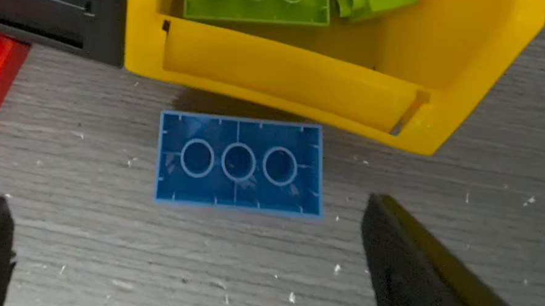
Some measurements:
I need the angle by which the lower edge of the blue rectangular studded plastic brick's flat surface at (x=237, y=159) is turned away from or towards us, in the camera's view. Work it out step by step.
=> Normal (right, down, forward): (0.14, 0.12, -0.98)
Result: away by 8°
